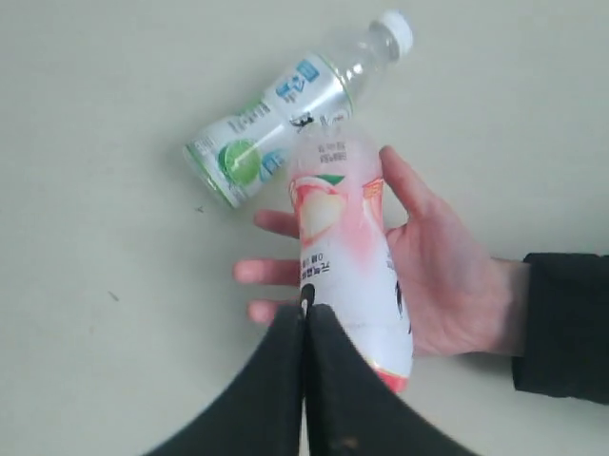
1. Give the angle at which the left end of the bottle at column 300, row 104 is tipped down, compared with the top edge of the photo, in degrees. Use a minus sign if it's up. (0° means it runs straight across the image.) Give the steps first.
Ends: left column 205, row 183; right column 403, row 17
Result: 40
